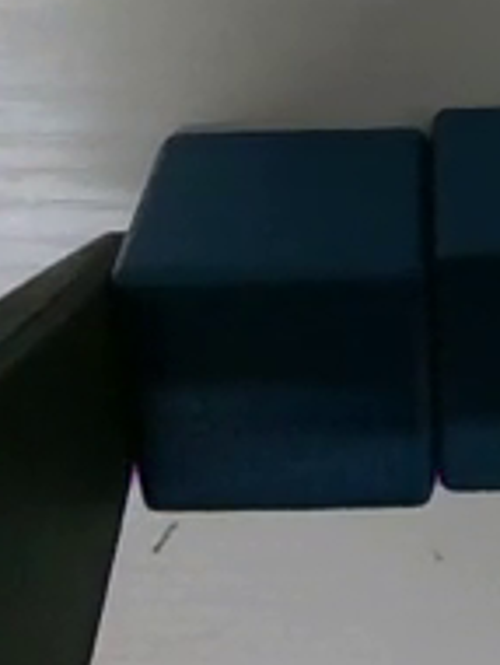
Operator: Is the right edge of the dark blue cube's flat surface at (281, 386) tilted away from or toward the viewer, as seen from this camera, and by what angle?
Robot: Toward by 6°.
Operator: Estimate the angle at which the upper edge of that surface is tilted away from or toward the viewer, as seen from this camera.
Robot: Toward by 35°.
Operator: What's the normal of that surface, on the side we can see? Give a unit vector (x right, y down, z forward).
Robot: x=-0.11, y=0.54, z=-0.84
